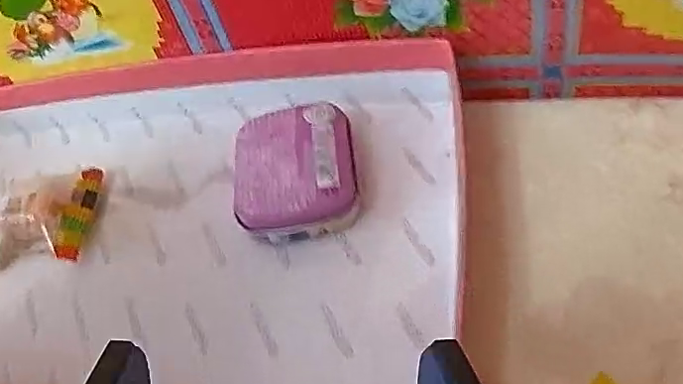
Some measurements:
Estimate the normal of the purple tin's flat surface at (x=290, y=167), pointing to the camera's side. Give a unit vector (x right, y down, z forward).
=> (-0.22, -0.59, -0.77)
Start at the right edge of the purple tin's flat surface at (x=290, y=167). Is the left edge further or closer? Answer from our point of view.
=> Further.
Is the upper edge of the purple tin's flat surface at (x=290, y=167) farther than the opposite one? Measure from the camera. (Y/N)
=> Y
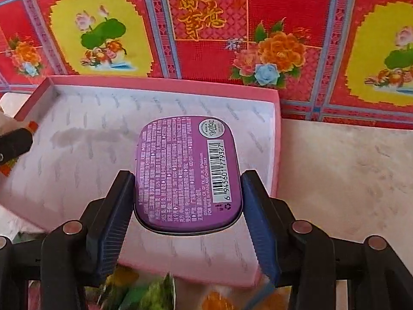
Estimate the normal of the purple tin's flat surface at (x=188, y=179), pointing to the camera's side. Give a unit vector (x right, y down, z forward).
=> (0.02, -0.44, -0.90)
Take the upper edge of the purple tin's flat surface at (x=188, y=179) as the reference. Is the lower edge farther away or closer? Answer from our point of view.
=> Closer.
